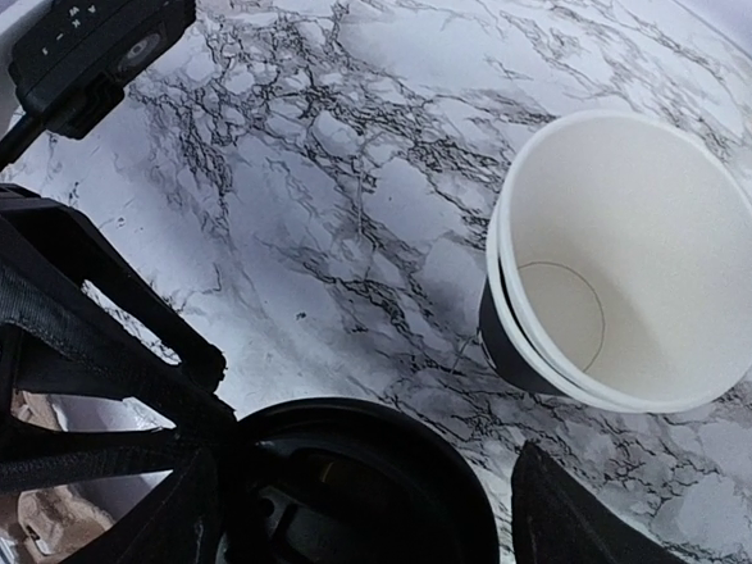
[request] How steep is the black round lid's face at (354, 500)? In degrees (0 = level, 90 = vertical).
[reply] 3 deg.
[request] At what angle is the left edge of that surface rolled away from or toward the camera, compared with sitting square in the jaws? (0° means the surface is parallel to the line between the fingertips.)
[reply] Away from the camera by 3 deg.
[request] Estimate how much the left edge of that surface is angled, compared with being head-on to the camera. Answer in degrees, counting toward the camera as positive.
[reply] -5
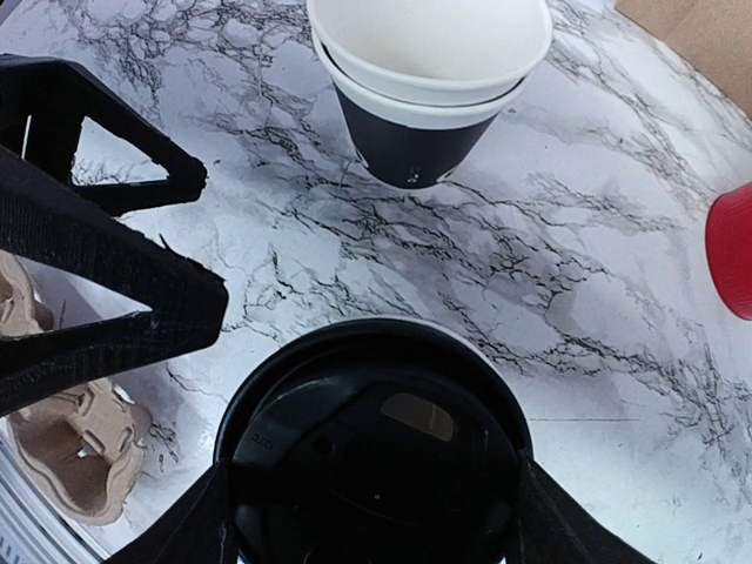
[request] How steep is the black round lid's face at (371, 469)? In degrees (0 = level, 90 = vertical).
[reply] 3 deg.
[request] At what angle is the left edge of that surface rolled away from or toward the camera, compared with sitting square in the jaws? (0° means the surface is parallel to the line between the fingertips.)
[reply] Away from the camera by 3 deg.
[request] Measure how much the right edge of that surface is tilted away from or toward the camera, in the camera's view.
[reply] Toward the camera by 2 deg.
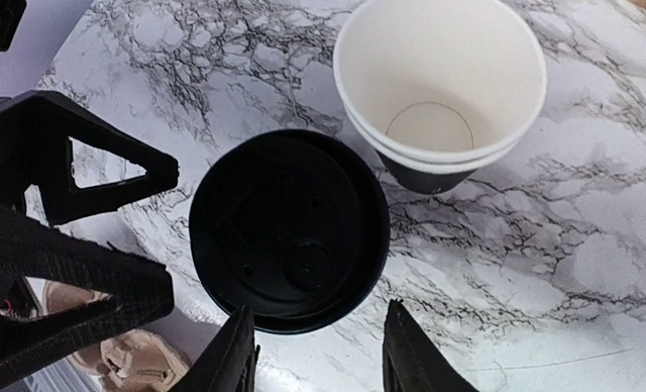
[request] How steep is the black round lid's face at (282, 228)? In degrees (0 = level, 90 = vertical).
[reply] 2 deg.
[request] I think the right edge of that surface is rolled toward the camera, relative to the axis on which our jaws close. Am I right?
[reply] Yes.
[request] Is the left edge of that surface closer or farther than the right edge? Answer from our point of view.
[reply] Farther.
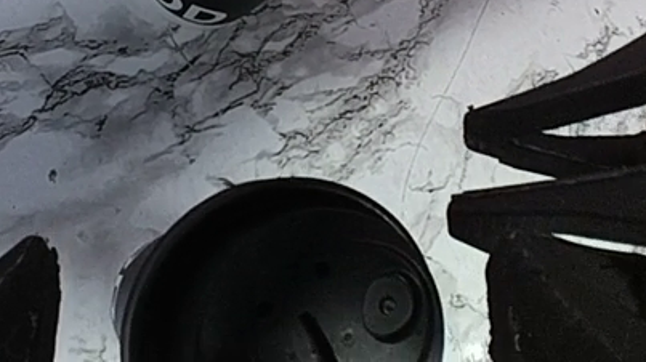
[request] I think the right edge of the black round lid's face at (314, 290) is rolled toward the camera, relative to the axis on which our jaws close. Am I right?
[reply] No.
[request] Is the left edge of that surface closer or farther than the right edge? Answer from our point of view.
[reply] Closer.
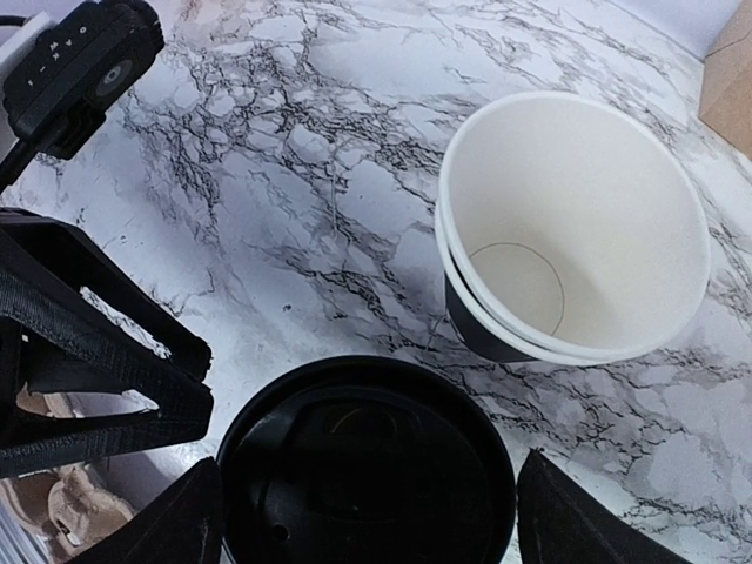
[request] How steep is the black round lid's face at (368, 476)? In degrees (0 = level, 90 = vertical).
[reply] 4 deg.
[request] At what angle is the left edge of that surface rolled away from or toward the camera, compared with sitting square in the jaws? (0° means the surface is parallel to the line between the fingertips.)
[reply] Away from the camera by 4 deg.
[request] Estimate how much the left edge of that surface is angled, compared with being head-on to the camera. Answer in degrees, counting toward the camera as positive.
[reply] -4
